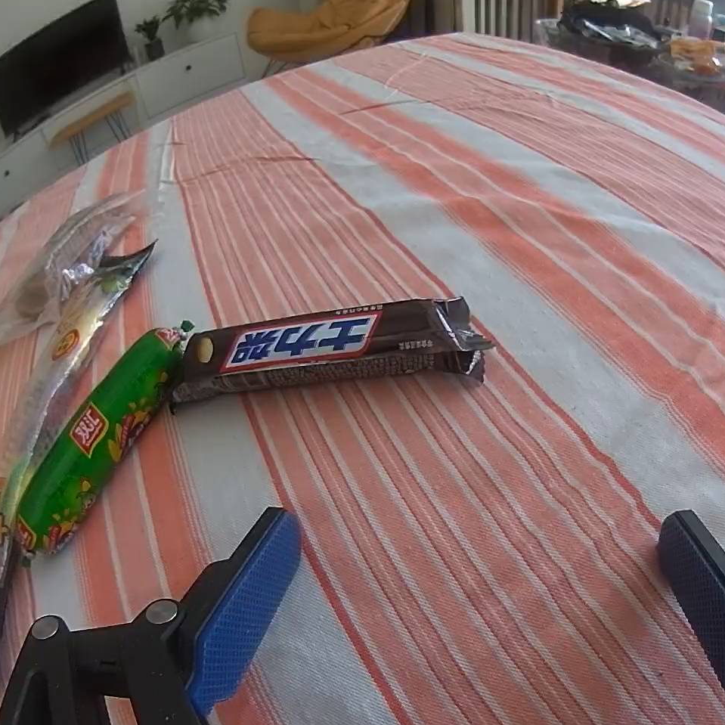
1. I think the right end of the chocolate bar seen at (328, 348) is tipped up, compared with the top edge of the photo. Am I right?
yes
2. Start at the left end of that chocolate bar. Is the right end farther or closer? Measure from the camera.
closer
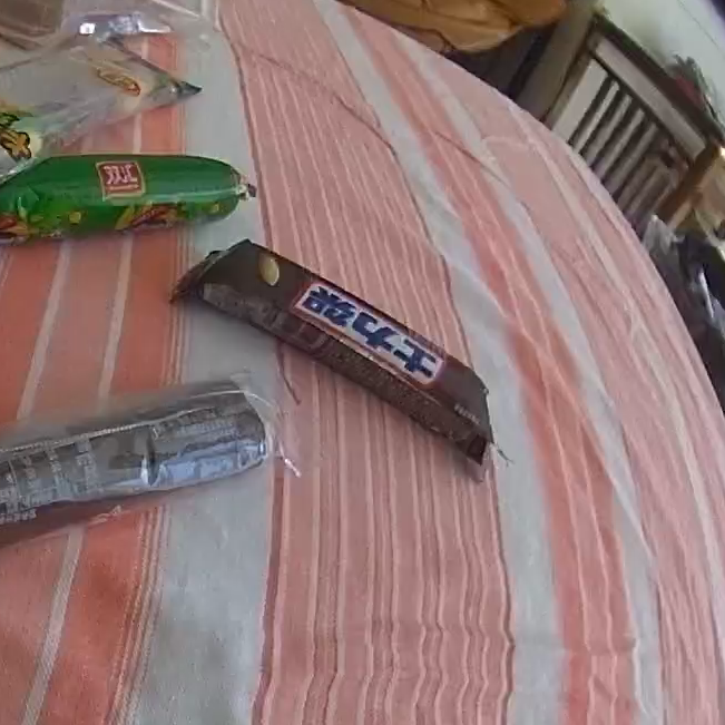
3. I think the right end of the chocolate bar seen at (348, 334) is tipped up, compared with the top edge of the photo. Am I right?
no
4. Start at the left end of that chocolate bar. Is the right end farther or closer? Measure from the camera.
farther
